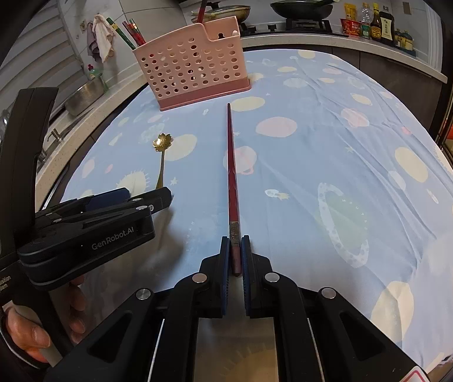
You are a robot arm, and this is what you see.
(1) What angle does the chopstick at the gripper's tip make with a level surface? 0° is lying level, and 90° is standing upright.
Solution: 1°
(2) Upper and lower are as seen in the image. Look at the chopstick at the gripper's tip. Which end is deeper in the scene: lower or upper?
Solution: upper
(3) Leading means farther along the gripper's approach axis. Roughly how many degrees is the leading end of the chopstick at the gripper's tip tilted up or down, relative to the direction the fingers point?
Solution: up by 38°
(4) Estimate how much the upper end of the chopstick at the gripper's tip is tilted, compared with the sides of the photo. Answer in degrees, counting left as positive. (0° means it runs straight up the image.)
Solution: 3
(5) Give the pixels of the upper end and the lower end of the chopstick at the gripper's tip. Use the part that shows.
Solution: <228, 103> and <237, 276>
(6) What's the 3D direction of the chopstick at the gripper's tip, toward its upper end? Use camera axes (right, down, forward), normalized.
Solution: [-0.02, -0.78, 0.63]
